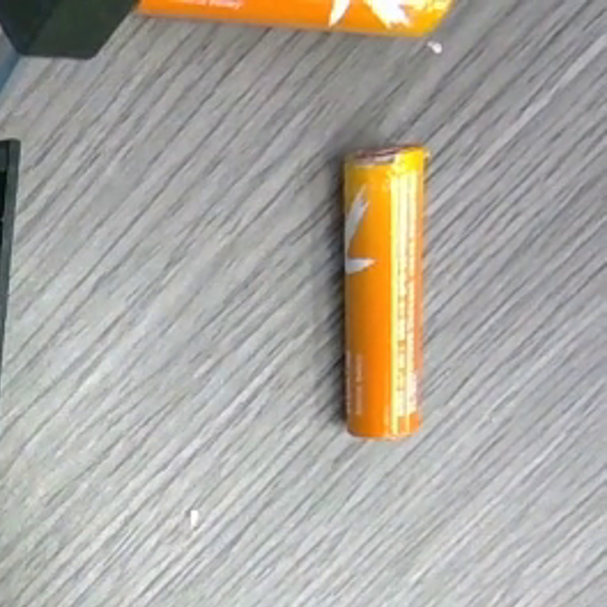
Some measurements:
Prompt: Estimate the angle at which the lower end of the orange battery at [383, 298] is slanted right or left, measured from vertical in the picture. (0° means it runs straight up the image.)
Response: 2 deg left

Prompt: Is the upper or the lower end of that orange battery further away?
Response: lower

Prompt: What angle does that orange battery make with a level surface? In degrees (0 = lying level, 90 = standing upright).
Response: 0 deg

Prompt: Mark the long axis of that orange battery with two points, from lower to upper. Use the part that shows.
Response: [379, 438] and [387, 148]

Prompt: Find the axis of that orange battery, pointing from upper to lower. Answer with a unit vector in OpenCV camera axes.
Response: [0.05, 0.98, 0.17]

